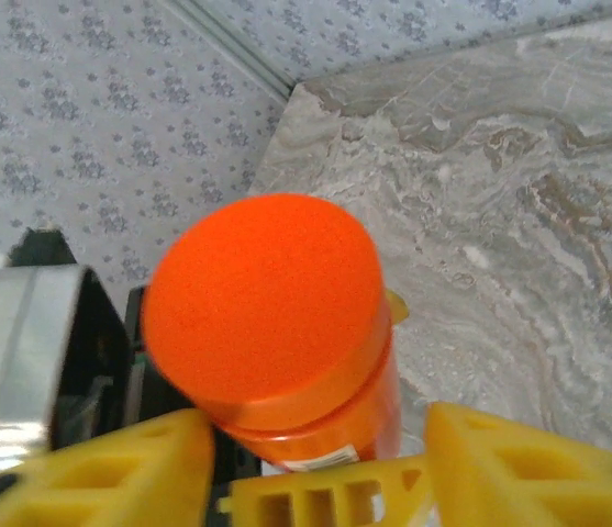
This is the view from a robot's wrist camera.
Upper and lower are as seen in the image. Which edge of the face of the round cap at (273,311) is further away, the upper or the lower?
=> upper
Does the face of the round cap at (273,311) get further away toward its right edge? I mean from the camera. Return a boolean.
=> false
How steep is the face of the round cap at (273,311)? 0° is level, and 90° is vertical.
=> 35 deg
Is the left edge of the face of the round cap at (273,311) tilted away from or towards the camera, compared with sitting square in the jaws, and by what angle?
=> away by 5 deg
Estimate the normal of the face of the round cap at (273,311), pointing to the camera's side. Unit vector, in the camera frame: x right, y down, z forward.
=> (-0.12, -0.58, -0.81)
